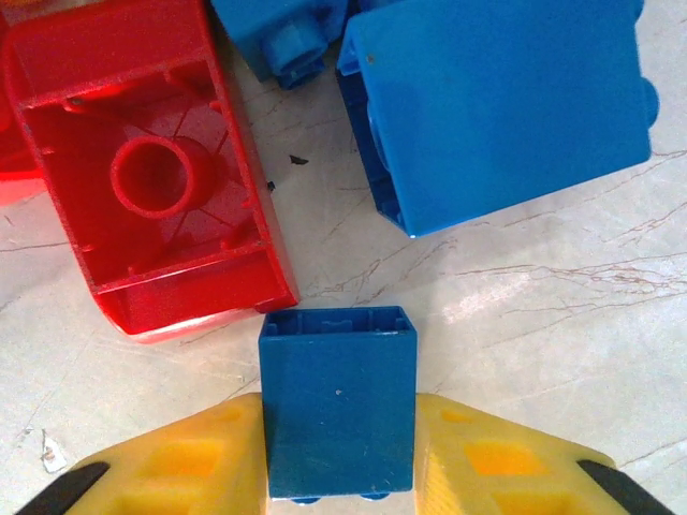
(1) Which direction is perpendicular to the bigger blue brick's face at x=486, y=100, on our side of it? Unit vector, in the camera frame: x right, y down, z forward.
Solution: (0.08, 0.22, -0.97)
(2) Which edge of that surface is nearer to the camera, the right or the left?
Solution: the left edge
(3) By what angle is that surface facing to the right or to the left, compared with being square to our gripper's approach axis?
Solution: 4° to the right
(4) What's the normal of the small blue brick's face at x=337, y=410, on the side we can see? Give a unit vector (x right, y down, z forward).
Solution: (0.02, 0.18, -0.98)
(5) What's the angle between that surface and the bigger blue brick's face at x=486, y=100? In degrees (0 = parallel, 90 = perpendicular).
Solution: 4°
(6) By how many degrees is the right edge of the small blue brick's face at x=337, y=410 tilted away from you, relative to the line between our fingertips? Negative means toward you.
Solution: 0
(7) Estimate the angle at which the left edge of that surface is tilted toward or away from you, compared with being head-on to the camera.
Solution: 0°
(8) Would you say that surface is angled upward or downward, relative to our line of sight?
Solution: downward
